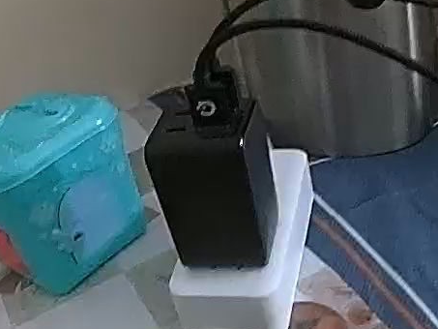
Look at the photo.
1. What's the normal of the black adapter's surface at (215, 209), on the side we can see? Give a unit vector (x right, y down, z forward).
x=-0.17, y=0.57, z=-0.81
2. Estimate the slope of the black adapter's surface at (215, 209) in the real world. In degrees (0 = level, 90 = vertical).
89°
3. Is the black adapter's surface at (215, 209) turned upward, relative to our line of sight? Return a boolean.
False
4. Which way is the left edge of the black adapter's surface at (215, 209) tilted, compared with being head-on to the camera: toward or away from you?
Away
